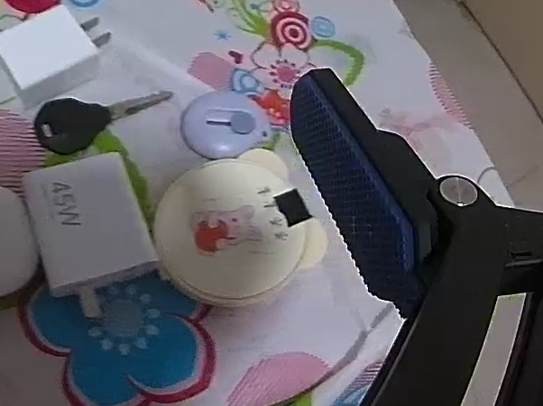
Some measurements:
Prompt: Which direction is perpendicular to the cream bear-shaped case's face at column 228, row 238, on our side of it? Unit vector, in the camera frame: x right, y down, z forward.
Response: [0.27, -0.36, -0.90]

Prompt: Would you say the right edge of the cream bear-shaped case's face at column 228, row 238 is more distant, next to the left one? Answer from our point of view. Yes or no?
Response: Yes

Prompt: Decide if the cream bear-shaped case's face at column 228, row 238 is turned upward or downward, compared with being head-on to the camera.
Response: Up

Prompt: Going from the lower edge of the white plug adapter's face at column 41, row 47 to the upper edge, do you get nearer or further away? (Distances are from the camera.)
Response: Further away

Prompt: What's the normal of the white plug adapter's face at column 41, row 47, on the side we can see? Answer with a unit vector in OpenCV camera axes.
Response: [0.27, -0.32, -0.91]

